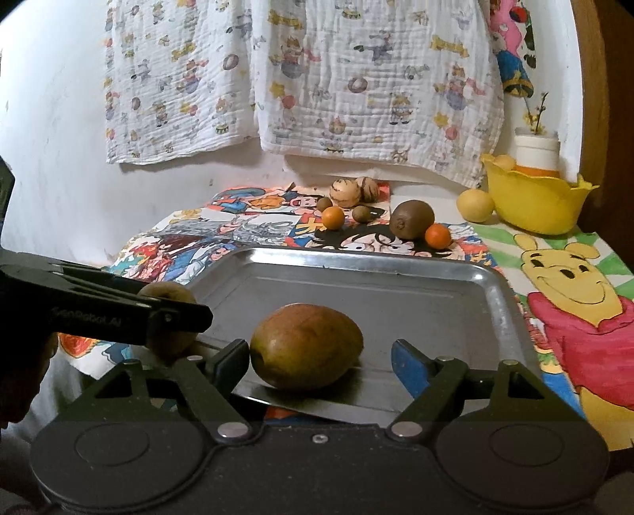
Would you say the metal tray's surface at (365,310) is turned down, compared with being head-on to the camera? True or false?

False

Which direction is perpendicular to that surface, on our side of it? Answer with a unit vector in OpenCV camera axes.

[-0.08, -0.90, -0.43]

